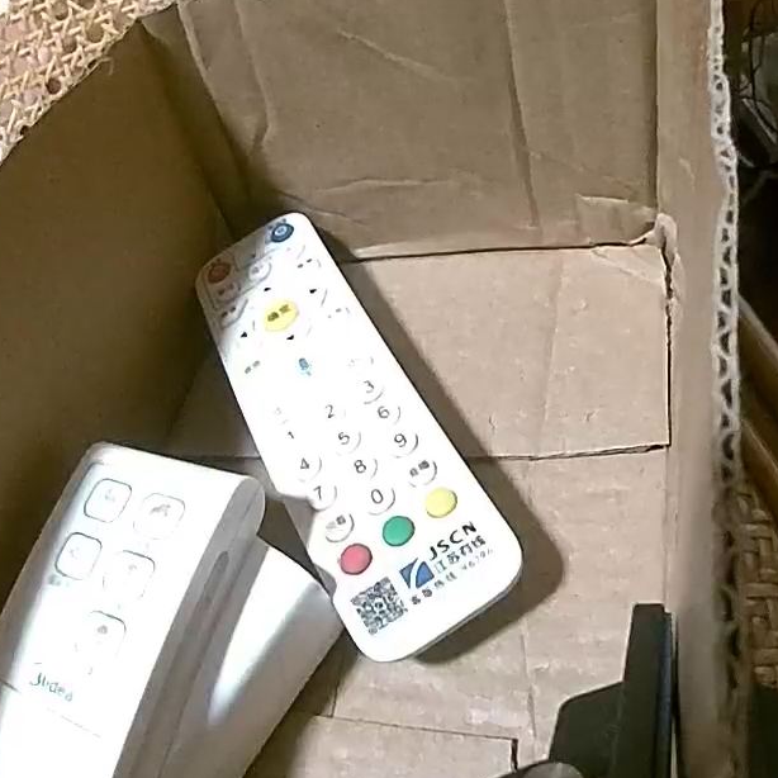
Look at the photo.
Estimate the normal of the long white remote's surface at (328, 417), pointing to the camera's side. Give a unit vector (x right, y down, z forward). (-0.33, -0.54, -0.77)
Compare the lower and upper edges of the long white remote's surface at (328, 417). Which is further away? upper
